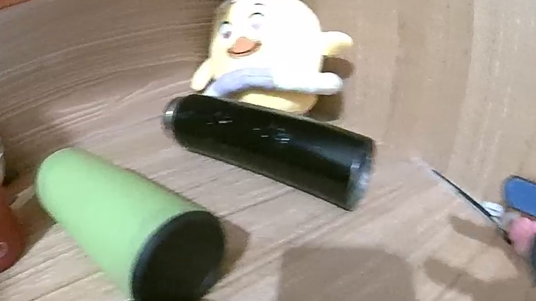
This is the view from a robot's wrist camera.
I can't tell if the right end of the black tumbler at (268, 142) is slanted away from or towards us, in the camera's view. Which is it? Towards us.
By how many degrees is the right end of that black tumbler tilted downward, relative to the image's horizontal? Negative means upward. 18
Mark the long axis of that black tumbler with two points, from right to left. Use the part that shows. (368, 182) and (163, 114)
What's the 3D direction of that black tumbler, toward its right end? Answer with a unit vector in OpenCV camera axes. (0.84, 0.28, -0.47)
